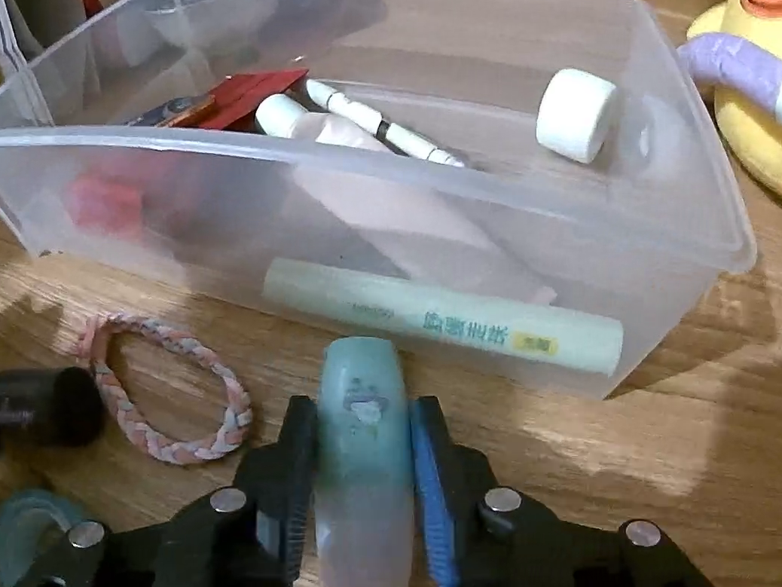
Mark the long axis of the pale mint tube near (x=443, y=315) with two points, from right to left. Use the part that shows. (x=620, y=354) and (x=265, y=276)
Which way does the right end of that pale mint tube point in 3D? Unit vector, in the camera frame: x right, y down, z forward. [0.95, 0.20, -0.22]
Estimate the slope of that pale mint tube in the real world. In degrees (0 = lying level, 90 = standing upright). 2°.
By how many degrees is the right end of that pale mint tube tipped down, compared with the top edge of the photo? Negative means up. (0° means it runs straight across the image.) 12
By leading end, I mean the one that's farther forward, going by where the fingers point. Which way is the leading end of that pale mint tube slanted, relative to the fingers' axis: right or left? Left.
